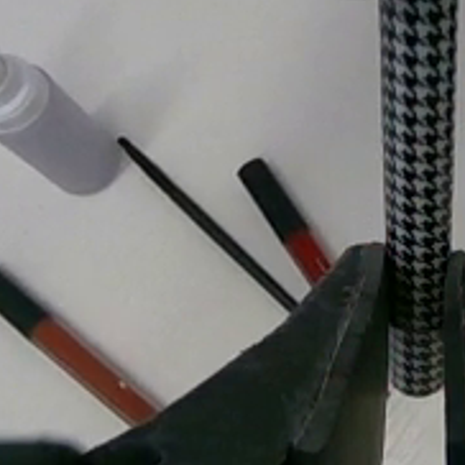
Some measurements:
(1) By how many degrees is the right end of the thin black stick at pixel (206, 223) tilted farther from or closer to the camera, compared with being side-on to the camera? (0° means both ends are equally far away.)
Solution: 22° closer.
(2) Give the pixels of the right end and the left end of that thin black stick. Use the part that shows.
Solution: (291, 306) and (119, 139)
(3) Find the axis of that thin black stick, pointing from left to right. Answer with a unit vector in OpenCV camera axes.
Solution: (0.67, 0.66, -0.35)
